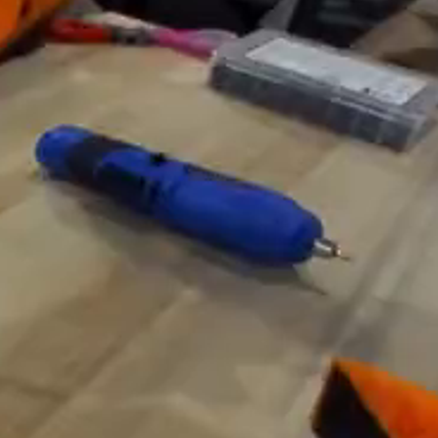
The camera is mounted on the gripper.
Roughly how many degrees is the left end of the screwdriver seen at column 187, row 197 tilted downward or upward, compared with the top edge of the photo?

Upward by 21°.

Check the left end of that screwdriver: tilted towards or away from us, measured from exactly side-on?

Away from us.

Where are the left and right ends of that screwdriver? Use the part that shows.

column 39, row 139 and column 345, row 259

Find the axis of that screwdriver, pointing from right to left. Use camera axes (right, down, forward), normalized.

x=-0.87, y=-0.38, z=0.31

